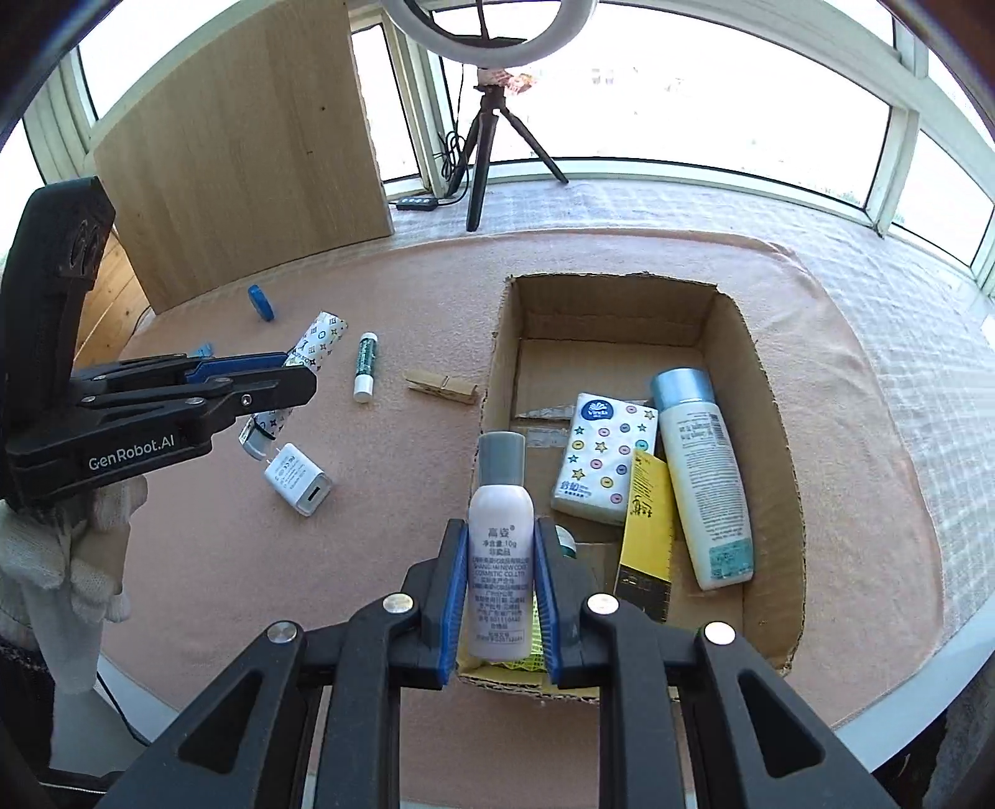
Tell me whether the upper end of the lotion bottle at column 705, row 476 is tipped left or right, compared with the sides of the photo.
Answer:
Left
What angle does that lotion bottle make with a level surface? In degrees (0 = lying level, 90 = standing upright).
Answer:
4 deg
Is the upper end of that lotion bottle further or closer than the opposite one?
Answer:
Further
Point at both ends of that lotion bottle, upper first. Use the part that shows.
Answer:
column 674, row 368 and column 726, row 587
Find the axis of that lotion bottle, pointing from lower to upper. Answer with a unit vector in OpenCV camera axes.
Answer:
(-0.04, -0.85, 0.53)
